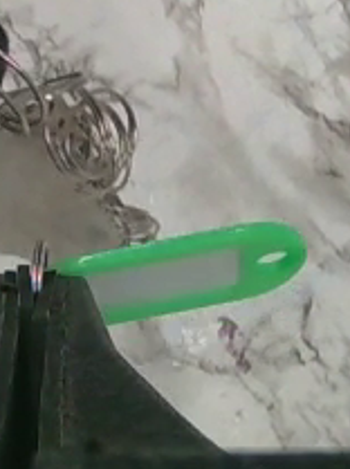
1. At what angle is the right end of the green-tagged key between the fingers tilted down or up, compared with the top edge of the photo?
up by 10°
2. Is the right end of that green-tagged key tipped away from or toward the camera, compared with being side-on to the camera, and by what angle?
away by 6°
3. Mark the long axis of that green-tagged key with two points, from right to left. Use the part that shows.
<306, 251> and <59, 296>
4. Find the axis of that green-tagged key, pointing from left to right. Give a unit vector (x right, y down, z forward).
[0.98, -0.18, 0.11]
